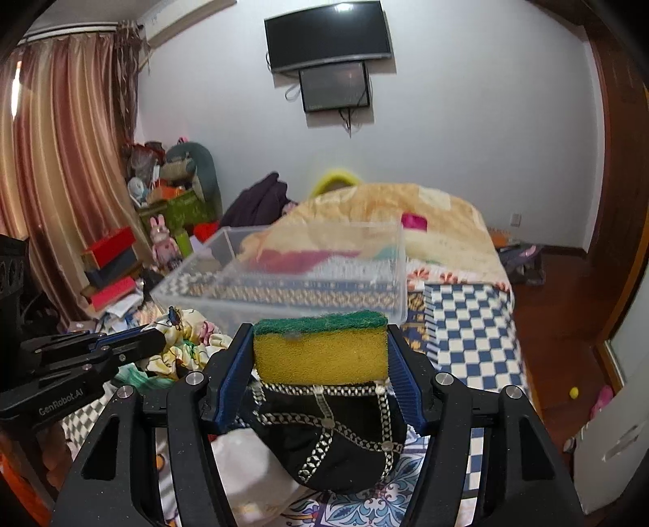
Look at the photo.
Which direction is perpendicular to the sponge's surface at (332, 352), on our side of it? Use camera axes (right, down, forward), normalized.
(0.00, -0.19, -0.98)
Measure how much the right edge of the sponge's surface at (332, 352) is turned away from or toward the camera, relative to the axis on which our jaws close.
toward the camera by 2 deg
